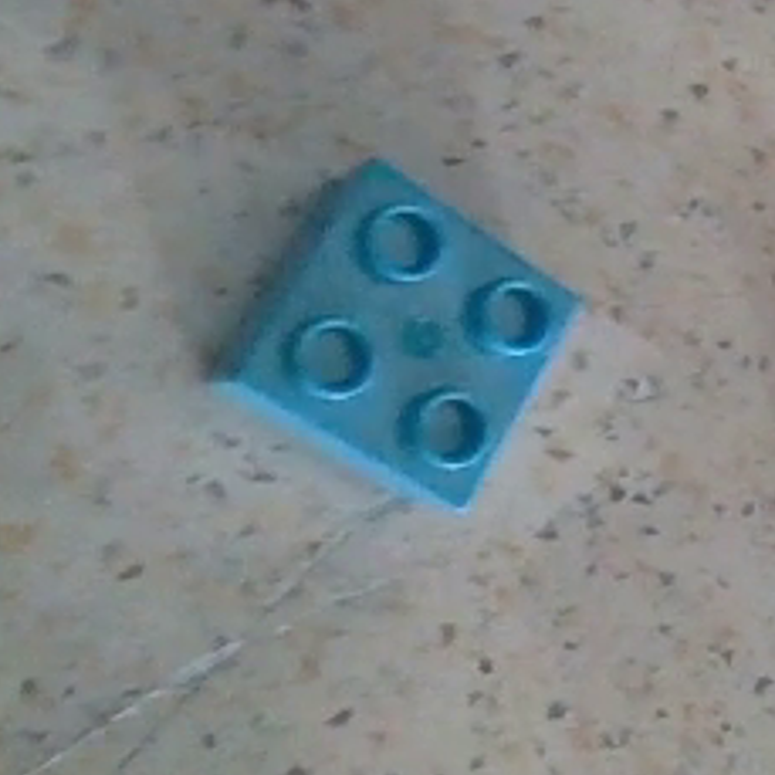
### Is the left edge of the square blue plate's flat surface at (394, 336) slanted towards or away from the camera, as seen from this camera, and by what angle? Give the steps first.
Normal (right, down, forward): x=0.29, y=-0.01, z=-0.96
Result: Towards the camera by 17°.

